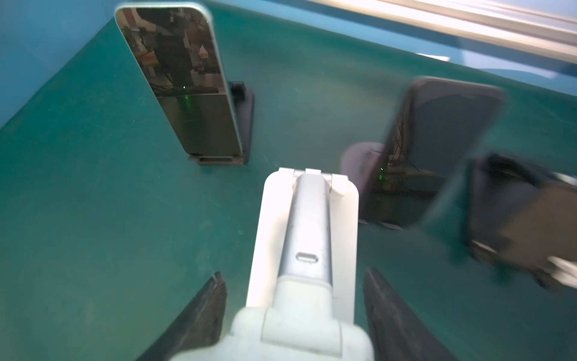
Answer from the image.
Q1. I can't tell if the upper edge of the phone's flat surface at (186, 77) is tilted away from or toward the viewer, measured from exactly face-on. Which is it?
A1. Toward the viewer

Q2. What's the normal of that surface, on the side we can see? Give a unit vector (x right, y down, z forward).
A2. (0.03, 0.80, -0.60)

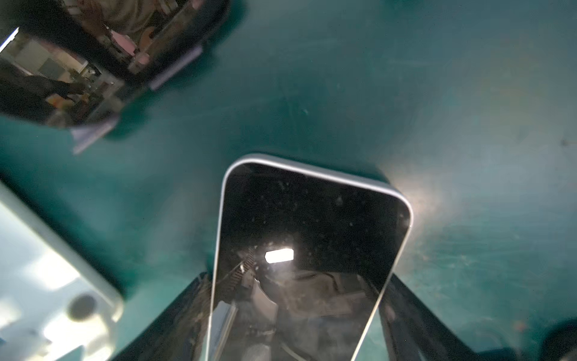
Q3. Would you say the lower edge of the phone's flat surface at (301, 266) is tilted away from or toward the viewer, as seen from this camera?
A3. Away from the viewer

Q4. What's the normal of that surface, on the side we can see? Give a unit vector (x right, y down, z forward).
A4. (-0.05, 0.31, -0.95)

